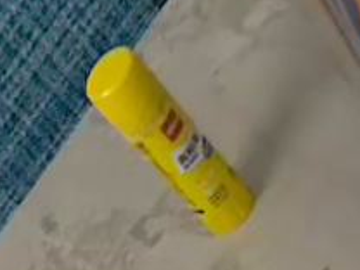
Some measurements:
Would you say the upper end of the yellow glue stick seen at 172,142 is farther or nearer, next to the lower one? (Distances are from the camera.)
Nearer.
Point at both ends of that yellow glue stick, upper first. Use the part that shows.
100,59 and 243,223
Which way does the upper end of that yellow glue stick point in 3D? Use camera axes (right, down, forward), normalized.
(-0.58, -0.60, -0.55)
